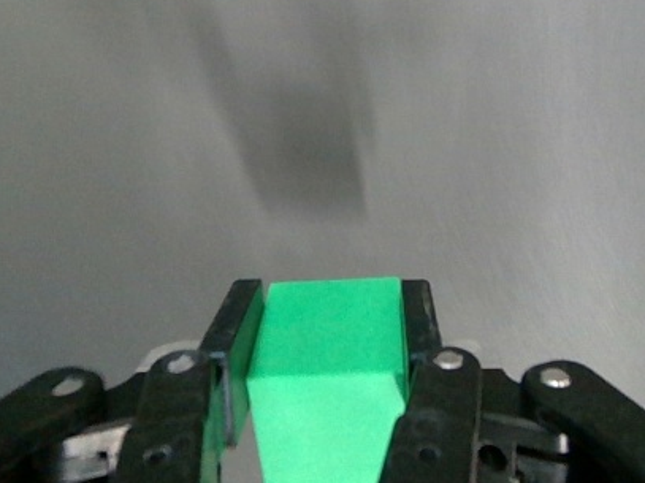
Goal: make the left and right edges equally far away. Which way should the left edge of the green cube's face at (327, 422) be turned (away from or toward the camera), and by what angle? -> turn it toward the camera by 7 degrees
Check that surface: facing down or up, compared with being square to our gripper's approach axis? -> down
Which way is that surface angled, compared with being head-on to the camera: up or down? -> down
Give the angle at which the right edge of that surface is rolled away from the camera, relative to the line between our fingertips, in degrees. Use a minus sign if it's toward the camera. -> -2
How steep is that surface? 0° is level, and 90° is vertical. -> 4 degrees
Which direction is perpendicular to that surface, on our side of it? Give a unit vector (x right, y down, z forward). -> x=-0.10, y=0.47, z=-0.88
